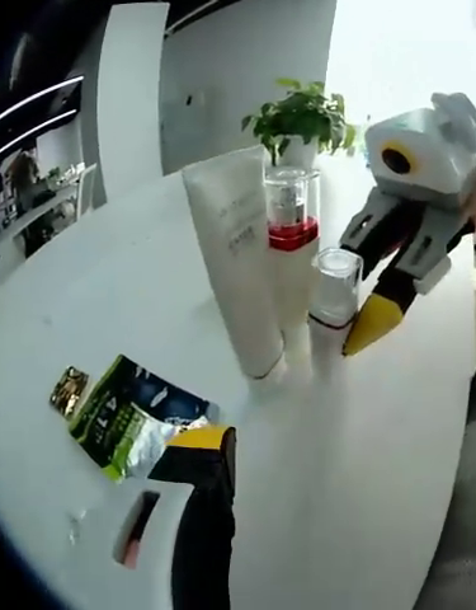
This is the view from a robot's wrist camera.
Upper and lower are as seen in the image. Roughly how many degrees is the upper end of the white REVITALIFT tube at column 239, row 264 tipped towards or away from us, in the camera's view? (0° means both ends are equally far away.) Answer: towards by 33°
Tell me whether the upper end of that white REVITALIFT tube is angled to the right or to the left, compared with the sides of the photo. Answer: left
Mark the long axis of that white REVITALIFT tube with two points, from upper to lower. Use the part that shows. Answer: column 226, row 151 and column 266, row 376
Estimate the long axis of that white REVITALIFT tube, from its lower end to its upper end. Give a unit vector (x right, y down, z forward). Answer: x=-0.20, y=-0.79, z=-0.57
